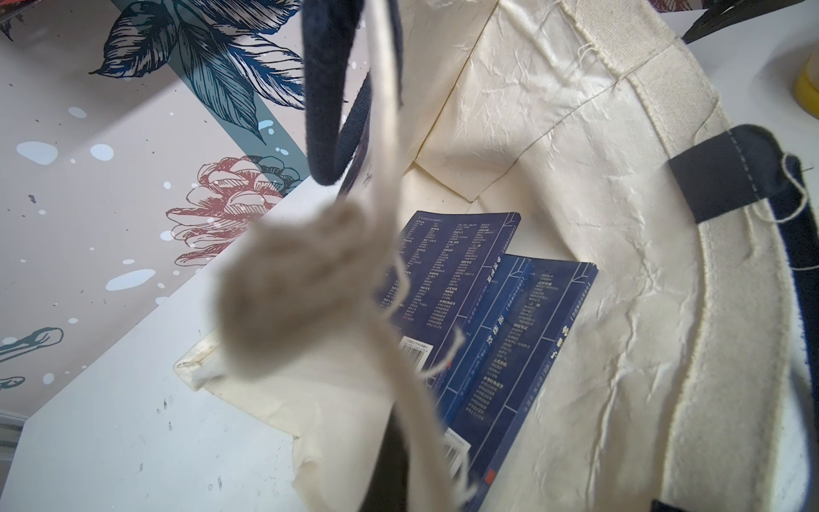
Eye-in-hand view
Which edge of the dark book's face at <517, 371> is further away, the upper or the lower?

Upper.

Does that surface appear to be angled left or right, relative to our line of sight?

Left.

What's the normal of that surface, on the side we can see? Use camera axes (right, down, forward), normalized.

(-0.53, -0.72, -0.45)

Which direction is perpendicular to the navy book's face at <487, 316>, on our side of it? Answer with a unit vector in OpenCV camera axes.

(-0.27, -0.67, -0.70)

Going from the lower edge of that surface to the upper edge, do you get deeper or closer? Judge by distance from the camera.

Deeper.

